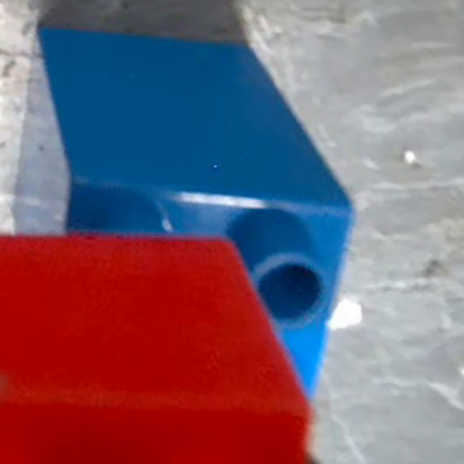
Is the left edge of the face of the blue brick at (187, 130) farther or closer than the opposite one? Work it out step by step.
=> Normal (right, down, forward): (0.19, -0.82, -0.54)
Result: Closer
